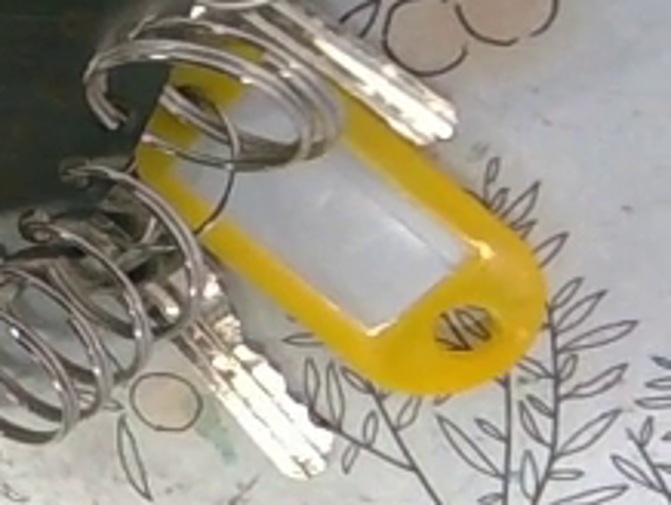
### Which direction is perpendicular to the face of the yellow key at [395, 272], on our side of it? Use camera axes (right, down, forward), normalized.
(0.18, 0.25, -0.95)

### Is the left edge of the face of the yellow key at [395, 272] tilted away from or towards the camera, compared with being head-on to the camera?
towards the camera

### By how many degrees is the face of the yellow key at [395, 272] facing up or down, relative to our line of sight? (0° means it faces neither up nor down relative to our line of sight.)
16° down

